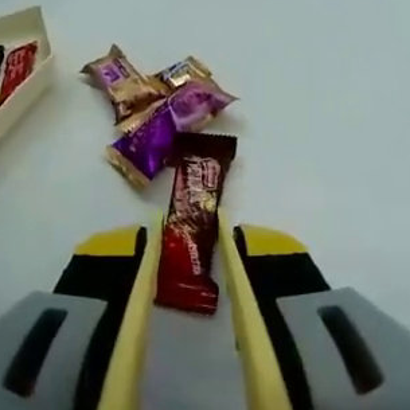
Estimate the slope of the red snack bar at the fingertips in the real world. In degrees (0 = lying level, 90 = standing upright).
2 deg
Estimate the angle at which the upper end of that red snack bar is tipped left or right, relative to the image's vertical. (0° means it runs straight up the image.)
right by 7 deg
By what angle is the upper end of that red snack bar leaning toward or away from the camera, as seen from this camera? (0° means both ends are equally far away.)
away from the camera by 14 deg
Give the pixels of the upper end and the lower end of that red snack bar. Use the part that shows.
<204, 133> and <181, 310>
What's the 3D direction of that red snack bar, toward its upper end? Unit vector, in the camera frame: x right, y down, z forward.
[0.10, -0.95, 0.28]
